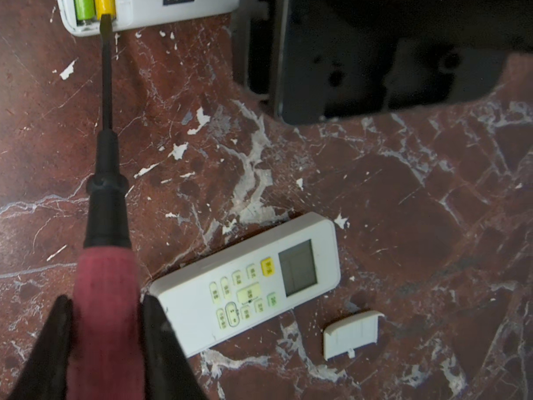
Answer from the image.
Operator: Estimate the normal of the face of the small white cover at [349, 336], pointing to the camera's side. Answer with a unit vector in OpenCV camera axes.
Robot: (0.57, 0.45, -0.69)
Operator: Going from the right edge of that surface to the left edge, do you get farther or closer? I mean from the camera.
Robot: Closer
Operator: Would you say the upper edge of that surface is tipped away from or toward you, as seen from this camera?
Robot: Toward
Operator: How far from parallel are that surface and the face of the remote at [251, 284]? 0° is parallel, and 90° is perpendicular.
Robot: 6 deg
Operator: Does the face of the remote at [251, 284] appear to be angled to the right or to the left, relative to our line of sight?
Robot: Right
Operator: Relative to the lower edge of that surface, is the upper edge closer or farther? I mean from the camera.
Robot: Closer
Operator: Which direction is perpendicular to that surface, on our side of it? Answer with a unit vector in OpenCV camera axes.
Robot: (0.59, 0.35, -0.72)
